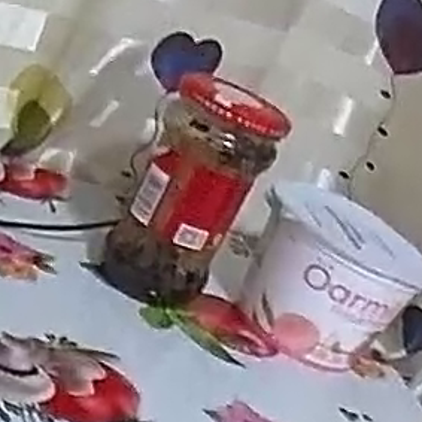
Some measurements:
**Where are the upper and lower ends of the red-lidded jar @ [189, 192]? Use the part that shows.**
[238, 85] and [141, 301]

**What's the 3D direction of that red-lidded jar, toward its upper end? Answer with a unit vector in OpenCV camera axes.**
x=0.39, y=-0.86, z=-0.31

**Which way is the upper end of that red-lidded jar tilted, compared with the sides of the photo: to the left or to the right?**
To the right.

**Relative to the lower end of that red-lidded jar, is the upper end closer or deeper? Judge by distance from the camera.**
Closer.

